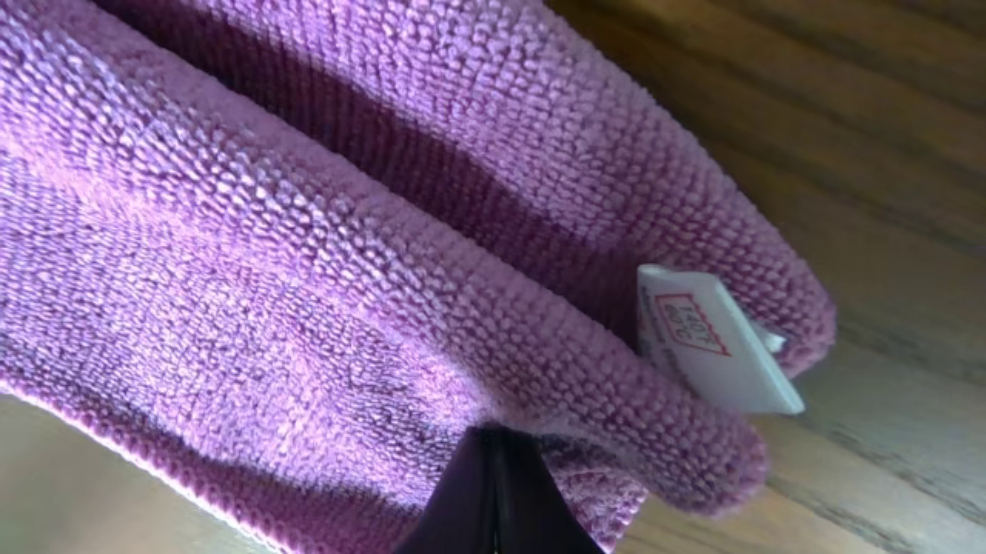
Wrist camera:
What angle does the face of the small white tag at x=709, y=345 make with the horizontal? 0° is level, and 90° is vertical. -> 36 degrees.
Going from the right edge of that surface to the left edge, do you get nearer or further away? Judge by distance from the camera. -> Further away.
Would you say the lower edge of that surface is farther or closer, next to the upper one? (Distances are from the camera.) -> Farther.
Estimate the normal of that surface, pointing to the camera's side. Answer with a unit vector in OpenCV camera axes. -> x=-0.68, y=0.51, z=-0.53
